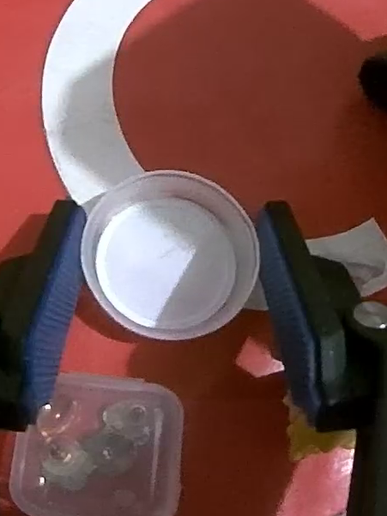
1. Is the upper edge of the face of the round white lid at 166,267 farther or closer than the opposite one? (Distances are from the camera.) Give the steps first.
Normal (right, down, forward): (0.09, -0.25, -0.96)
Result: Farther
